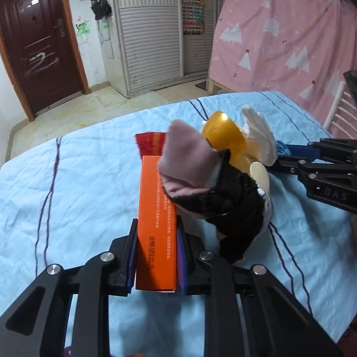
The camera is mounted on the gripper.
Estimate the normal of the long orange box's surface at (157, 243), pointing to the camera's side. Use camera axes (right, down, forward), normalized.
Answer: x=0.09, y=-0.43, z=-0.90
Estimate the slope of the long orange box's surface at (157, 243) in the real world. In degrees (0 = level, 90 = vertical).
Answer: 12 degrees
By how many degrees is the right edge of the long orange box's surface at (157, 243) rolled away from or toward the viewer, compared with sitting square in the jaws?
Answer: 2 degrees toward the viewer
